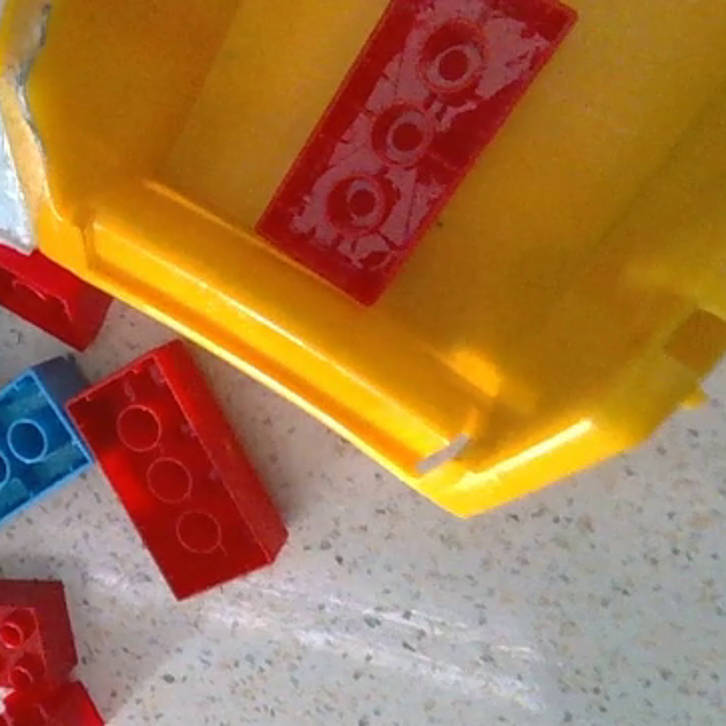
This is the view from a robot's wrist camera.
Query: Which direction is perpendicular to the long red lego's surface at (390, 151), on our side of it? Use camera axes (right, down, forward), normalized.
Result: x=-0.14, y=0.26, z=-0.96
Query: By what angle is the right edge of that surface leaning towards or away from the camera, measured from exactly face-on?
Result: towards the camera by 7°
